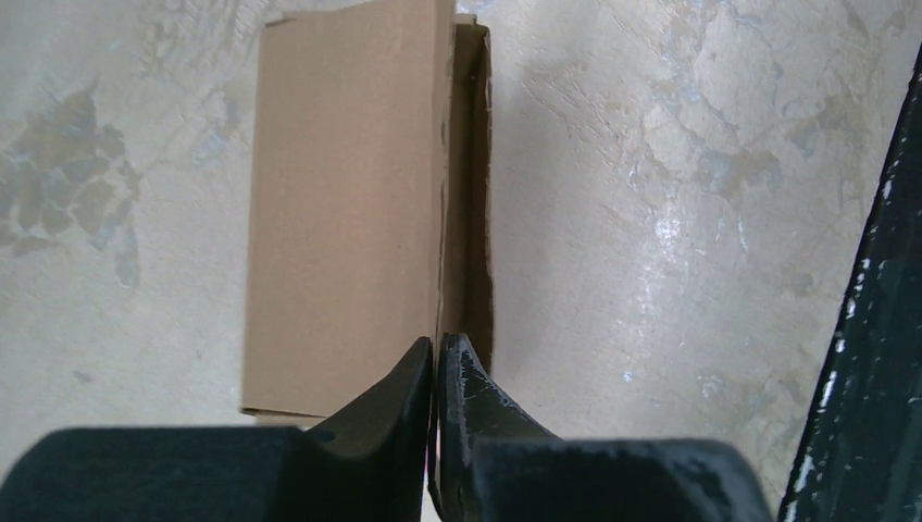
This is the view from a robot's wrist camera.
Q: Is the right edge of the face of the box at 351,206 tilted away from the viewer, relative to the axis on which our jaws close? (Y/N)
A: N
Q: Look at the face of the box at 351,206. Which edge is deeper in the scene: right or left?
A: the left edge
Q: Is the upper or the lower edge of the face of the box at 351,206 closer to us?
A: the lower edge
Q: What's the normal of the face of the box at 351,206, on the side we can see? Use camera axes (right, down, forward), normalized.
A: [-0.33, -0.09, -0.94]
